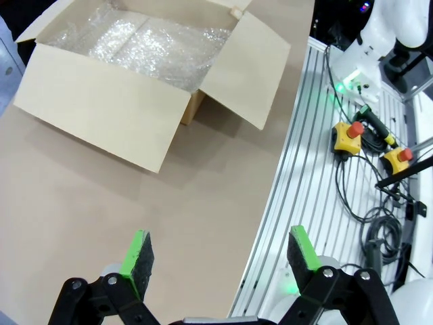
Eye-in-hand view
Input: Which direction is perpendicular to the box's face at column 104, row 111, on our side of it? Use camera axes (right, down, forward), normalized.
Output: [0.03, 0.01, -1.00]
